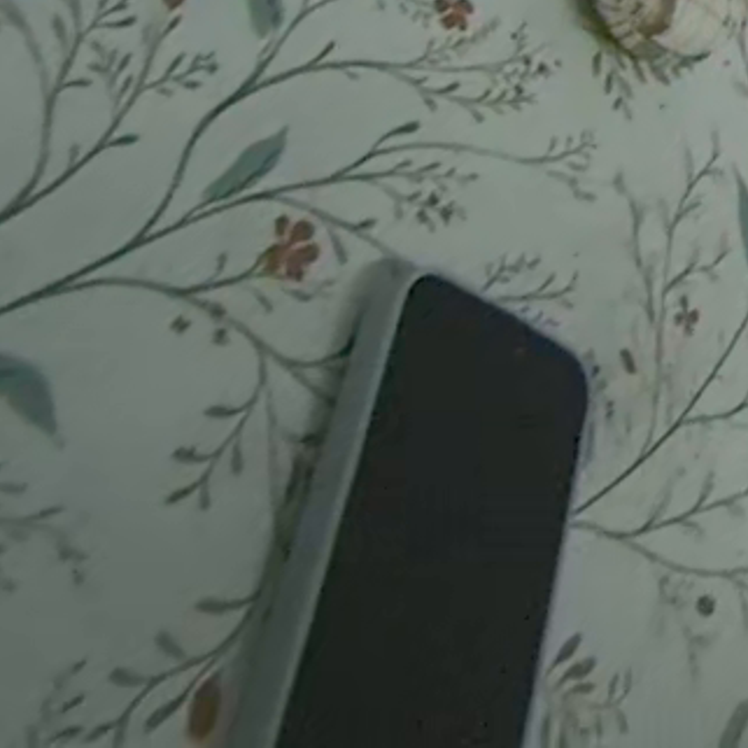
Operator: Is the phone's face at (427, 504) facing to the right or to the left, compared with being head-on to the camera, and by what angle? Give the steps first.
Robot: Normal (right, down, forward): [0.73, -0.31, -0.61]
Result: 50 degrees right.
